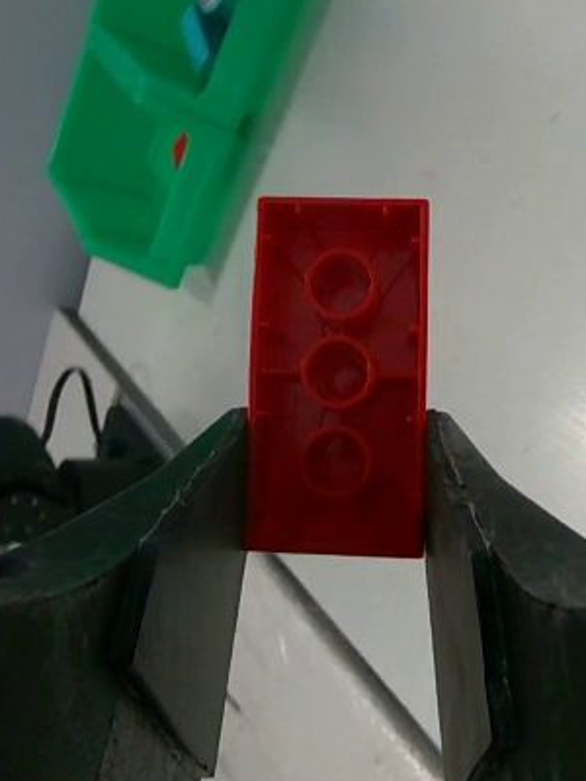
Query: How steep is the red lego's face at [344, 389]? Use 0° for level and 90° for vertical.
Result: 46 degrees
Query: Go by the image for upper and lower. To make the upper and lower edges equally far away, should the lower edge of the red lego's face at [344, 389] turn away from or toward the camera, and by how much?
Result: turn it 5 degrees away from the camera
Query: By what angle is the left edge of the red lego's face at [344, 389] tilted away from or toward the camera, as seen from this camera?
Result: 5 degrees away
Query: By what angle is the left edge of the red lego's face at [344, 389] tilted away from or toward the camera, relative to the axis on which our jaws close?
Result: 3 degrees away
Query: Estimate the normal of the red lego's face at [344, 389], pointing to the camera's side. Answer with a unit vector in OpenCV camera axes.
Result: x=-0.16, y=-0.08, z=-0.98
